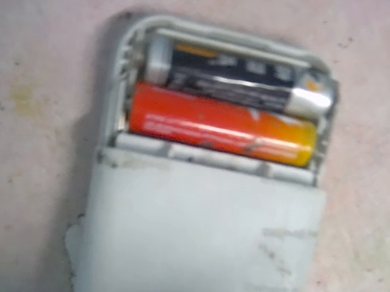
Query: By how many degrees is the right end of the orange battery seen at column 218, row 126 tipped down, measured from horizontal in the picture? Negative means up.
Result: 14
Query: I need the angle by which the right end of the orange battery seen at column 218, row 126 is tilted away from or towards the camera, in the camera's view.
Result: 15° away from the camera
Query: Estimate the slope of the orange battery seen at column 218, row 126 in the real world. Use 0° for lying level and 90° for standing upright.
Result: 1°
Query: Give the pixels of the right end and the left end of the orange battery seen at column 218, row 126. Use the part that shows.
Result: column 313, row 150 and column 131, row 105
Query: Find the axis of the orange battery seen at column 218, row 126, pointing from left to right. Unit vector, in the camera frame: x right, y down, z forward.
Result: x=0.95, y=0.23, z=0.20
